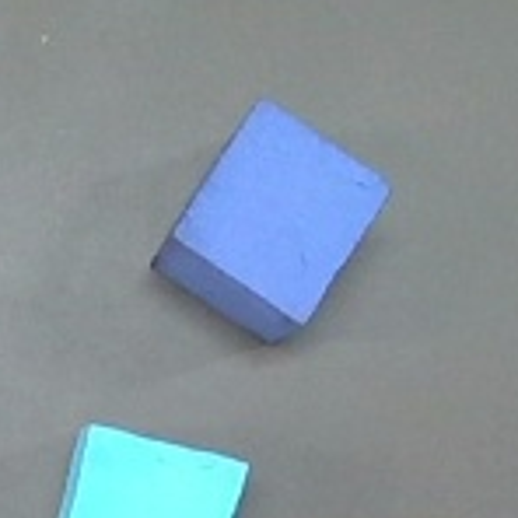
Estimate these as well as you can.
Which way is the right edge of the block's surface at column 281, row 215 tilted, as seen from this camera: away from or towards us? Away
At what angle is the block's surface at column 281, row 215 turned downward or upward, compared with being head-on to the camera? Up by 8 deg
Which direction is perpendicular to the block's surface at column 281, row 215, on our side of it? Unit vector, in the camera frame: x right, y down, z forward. (0.19, -0.11, -0.98)
